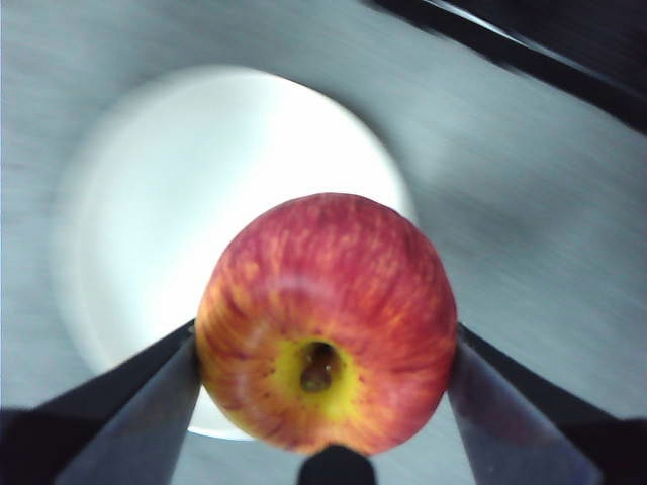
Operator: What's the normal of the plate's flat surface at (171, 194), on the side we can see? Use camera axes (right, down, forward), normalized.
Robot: [-0.18, -0.10, -0.98]
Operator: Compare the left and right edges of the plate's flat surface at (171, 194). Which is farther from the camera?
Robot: The left edge.
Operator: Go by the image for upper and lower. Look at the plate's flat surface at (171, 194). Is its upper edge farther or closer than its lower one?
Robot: Farther.
